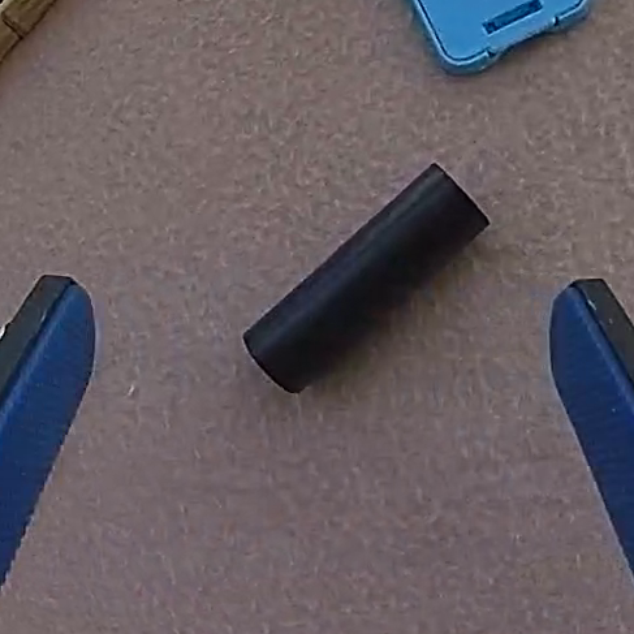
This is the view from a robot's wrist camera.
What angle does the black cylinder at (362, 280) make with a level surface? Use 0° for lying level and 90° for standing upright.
1°.

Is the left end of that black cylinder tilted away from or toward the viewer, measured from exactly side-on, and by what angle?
Away from the viewer by 6°.

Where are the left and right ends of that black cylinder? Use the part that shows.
(263, 372) and (460, 186)

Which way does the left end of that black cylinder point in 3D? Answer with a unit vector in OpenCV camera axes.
(-0.72, 0.68, 0.18)

